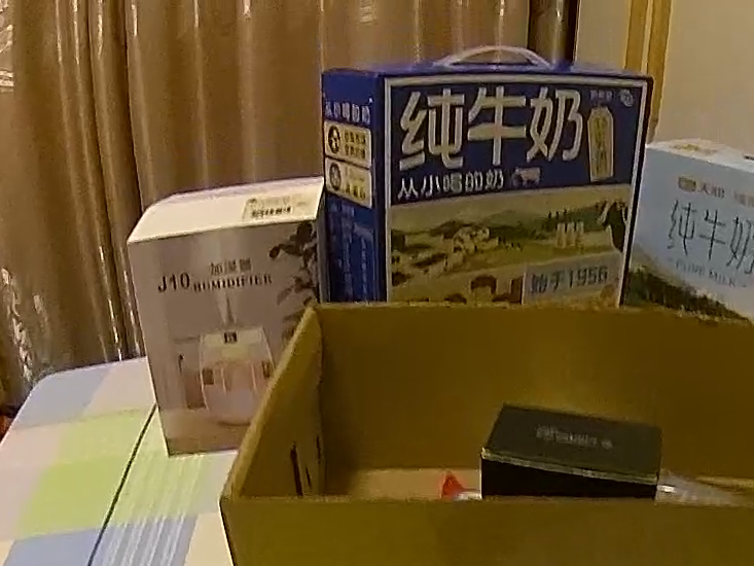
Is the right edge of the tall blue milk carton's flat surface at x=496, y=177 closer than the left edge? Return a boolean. false
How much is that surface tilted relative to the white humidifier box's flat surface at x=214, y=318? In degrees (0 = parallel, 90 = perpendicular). 26°
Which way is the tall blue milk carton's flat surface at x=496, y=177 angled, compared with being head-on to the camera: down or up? down
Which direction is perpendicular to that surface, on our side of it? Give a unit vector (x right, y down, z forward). (0.43, 0.28, -0.86)
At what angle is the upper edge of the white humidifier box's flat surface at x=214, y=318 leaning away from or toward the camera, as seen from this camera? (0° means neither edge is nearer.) 22° toward the camera
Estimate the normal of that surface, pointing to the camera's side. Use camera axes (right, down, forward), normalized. (-0.01, 0.33, -0.94)
